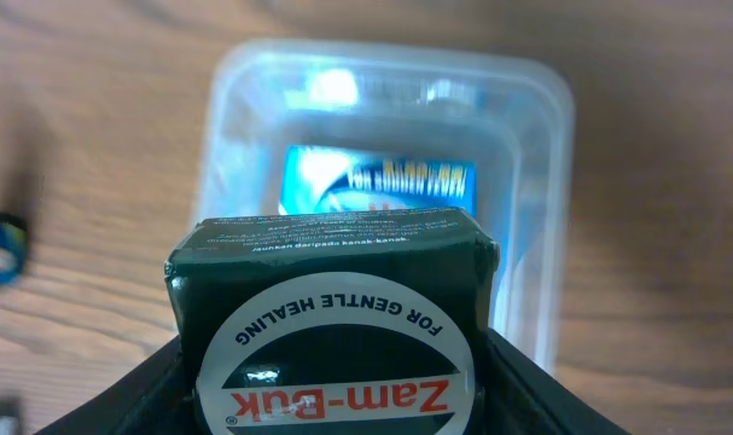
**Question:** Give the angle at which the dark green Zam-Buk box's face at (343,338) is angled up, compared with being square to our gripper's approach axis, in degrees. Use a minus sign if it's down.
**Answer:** 13

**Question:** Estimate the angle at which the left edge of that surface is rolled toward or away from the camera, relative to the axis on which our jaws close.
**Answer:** toward by 3 deg

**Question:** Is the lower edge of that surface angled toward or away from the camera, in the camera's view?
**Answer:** away

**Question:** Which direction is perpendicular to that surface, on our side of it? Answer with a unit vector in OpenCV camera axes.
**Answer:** [0.11, 0.21, -0.97]

